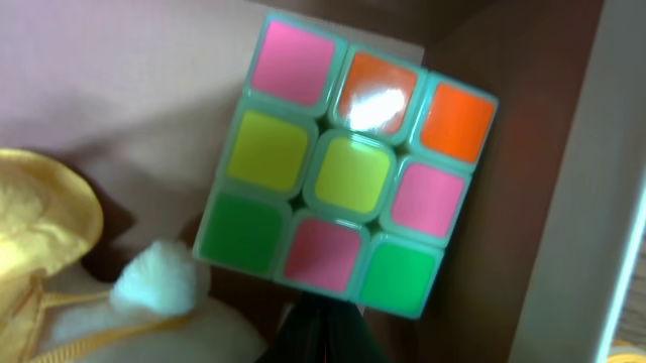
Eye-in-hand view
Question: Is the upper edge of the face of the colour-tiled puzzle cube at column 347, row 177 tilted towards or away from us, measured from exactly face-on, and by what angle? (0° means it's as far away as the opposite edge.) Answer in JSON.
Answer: {"direction": "towards", "degrees": 7}

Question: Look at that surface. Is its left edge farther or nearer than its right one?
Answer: Nearer.

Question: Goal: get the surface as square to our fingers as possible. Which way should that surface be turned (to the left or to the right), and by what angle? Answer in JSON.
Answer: {"turn": "left", "degrees": 5}

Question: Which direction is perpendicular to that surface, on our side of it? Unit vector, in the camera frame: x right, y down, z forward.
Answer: (0.09, 0.14, -0.99)

